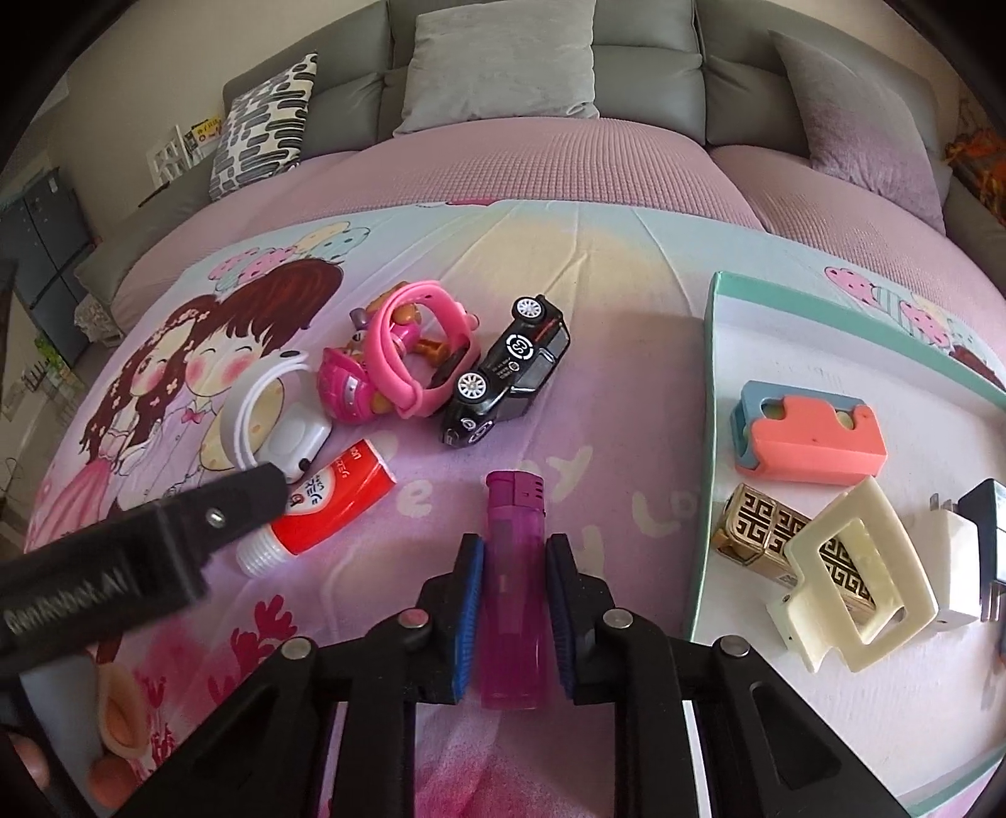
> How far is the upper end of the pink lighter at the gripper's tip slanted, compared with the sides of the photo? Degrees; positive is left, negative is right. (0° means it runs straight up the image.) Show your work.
Ends: upper column 516, row 471; lower column 512, row 709
Result: -1
